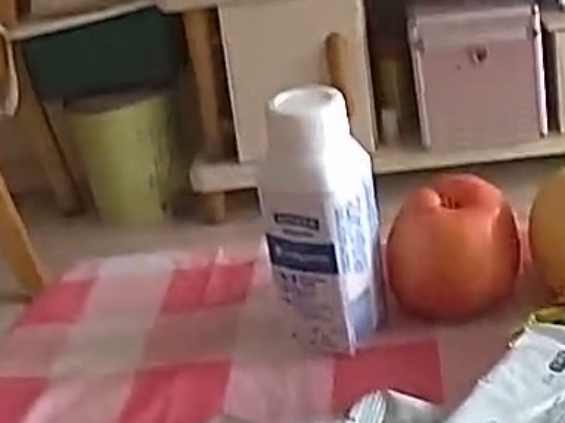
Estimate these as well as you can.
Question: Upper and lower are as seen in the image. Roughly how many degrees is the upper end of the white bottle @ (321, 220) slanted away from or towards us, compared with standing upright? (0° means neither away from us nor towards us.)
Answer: 4 degrees away from us

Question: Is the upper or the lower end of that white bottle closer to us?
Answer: the upper end

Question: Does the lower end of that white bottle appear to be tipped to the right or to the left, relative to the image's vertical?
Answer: to the right

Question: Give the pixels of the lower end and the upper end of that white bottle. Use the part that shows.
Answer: (341, 353) and (303, 86)

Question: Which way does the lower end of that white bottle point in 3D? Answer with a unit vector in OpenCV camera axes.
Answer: [0.15, 0.92, 0.36]

